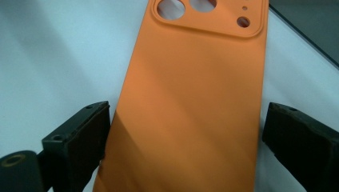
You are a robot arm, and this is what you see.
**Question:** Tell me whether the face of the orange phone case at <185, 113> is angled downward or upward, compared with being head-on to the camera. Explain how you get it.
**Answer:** Normal (right, down, forward): [-0.02, -0.25, -0.97]
Result: Up.

